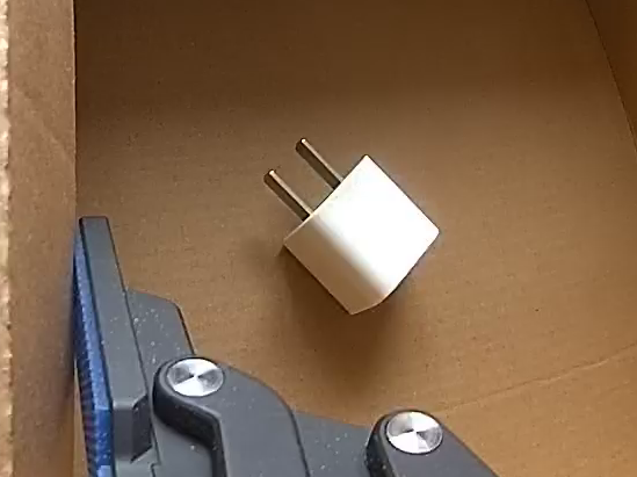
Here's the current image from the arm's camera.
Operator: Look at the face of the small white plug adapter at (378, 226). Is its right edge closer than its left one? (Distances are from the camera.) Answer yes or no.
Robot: No.
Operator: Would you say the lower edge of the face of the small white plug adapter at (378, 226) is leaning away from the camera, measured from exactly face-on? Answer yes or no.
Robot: No.
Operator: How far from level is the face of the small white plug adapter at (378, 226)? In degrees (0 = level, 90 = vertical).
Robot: 3°.
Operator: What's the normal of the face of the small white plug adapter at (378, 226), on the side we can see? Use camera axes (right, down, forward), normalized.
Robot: [0.33, -0.22, -0.92]
